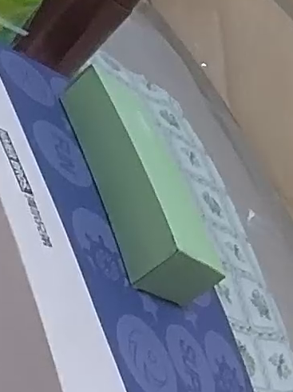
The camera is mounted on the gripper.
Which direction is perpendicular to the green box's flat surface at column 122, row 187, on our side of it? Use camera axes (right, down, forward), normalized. [-0.51, -0.33, -0.80]
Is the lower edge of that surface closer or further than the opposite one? Closer.
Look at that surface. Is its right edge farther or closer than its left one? Closer.
